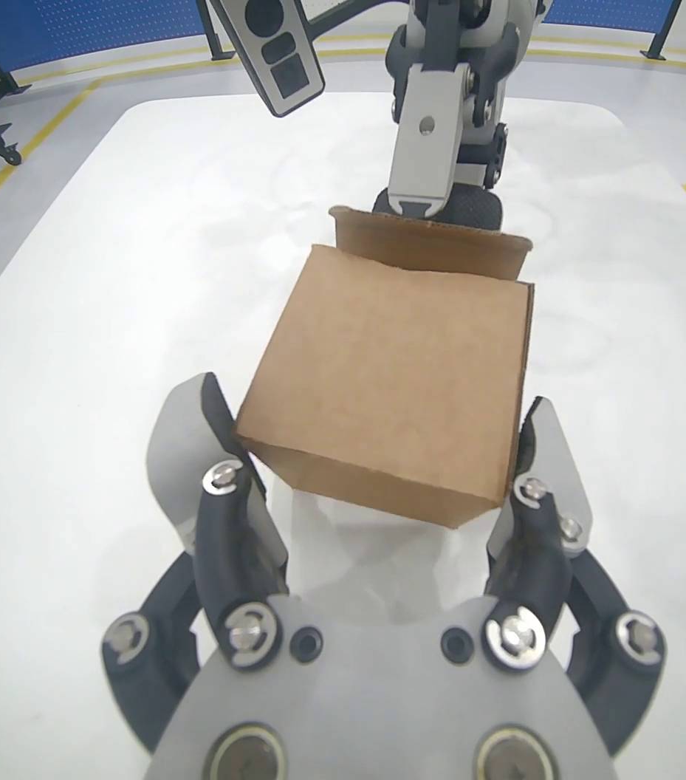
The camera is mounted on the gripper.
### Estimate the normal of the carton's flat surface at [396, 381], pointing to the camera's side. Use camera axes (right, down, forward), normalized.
(-0.11, -0.53, -0.84)

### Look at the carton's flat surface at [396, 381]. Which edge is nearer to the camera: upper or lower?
the lower edge

